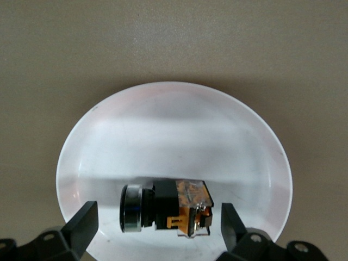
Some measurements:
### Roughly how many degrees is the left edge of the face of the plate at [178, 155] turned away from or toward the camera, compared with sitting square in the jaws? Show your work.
Normal (right, down, forward): [-0.06, 0.29, -0.96]
Line between the fingertips: [1.00, -0.01, 0.00]
Result: 4° away from the camera

